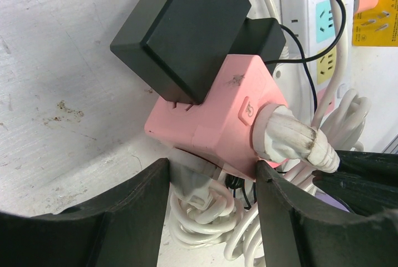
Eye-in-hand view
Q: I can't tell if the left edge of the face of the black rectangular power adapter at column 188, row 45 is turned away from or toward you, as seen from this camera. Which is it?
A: toward
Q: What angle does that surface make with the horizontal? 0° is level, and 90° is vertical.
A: 11°
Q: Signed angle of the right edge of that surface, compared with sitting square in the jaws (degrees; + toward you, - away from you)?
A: -45
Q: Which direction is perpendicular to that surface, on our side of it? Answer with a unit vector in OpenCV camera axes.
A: [0.64, 0.14, -0.75]
